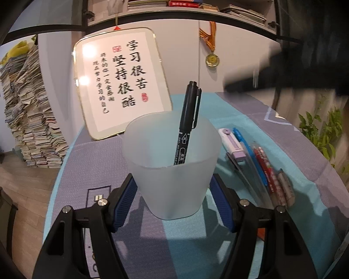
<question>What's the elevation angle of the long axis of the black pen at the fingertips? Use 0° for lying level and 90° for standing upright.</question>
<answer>68 deg.</answer>
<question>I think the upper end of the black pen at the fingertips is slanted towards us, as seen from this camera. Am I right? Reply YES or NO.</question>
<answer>YES</answer>
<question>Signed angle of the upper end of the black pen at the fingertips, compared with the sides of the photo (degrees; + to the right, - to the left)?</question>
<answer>10</answer>
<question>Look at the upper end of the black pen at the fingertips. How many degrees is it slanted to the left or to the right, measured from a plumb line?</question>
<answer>9 deg to the right.</answer>
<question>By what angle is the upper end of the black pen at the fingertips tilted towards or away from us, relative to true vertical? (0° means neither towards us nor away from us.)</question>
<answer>21 deg away from us.</answer>
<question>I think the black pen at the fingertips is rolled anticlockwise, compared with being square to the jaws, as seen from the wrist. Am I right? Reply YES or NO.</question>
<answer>NO</answer>
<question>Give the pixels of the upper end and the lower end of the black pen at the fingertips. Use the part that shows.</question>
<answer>194,81 and 178,165</answer>
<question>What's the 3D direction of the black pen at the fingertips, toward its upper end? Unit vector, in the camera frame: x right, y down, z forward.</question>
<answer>x=0.15, y=-0.94, z=-0.31</answer>
